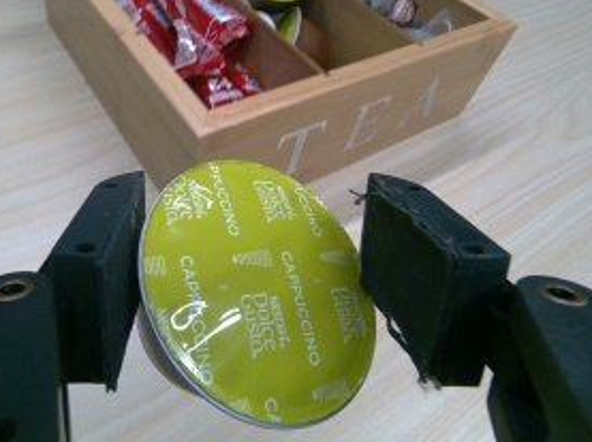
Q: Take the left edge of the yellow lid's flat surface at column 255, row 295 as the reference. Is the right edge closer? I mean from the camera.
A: No.
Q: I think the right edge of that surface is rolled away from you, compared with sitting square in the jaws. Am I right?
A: Yes.
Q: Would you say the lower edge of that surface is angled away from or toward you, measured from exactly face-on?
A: Toward.
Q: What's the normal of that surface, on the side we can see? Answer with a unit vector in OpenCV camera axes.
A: [0.41, -0.49, -0.77]
